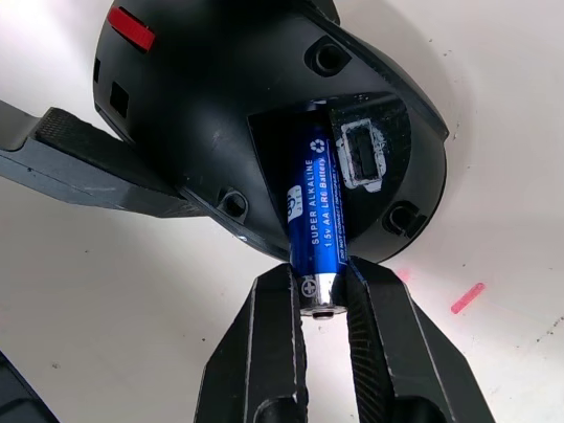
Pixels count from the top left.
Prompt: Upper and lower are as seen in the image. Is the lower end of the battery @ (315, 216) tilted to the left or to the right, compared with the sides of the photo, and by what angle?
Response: 3 degrees right.

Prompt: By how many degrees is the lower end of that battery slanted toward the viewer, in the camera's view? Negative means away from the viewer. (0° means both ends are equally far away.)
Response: 15

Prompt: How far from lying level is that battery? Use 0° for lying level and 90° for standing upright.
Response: 18 degrees.

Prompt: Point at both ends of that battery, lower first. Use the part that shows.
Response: (319, 317) and (310, 112)

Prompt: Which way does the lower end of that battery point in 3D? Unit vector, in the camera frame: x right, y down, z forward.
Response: (0.03, 0.96, -0.26)

